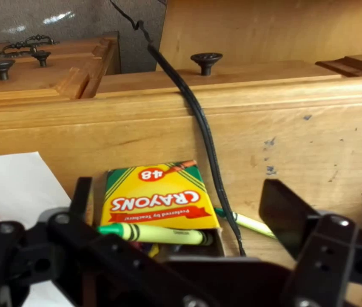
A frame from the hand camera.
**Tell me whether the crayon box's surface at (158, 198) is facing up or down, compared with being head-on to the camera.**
up

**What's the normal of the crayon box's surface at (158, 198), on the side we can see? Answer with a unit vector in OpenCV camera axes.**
(-0.06, -0.88, -0.46)

